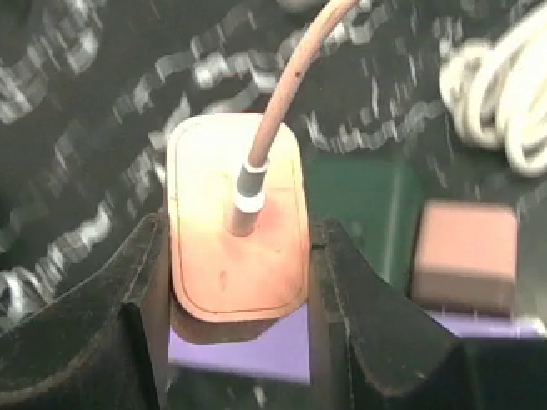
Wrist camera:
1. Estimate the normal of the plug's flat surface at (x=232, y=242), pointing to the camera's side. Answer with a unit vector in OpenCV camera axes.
x=0.14, y=-0.28, z=-0.95
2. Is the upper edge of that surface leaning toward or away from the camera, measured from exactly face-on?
Away
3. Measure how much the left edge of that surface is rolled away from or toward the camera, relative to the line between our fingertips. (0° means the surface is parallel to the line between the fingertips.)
8° toward
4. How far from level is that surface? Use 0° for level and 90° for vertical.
25°
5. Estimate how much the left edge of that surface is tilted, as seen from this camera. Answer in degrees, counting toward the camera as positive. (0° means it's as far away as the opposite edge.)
5
